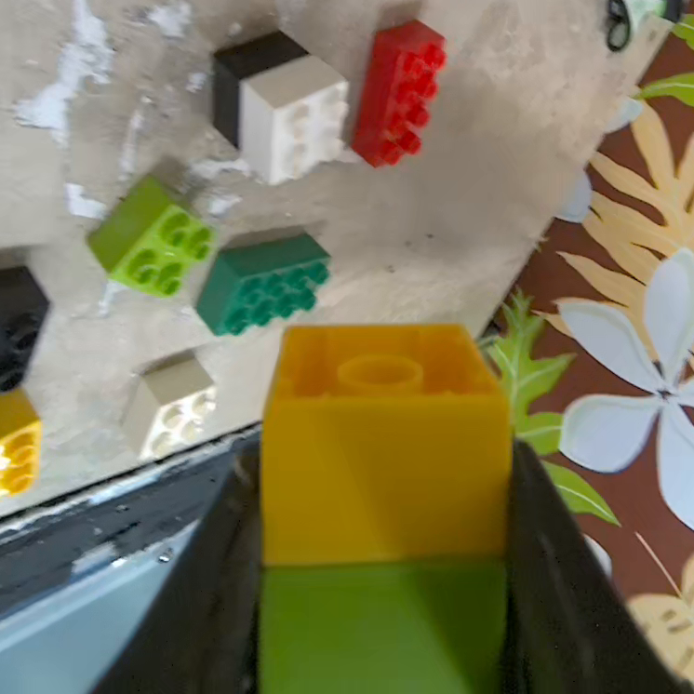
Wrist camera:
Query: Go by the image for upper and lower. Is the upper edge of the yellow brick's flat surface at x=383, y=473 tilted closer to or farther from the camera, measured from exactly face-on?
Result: Closer.
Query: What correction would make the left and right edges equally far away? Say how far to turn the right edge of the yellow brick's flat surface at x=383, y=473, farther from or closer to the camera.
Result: Turn it 5 deg closer to the camera.
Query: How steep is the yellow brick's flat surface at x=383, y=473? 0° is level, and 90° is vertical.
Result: 58 deg.
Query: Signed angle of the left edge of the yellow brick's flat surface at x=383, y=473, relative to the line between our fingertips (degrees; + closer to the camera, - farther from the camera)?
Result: 5
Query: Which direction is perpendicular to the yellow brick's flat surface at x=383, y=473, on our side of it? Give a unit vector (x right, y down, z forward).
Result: (0.02, 0.28, -0.96)
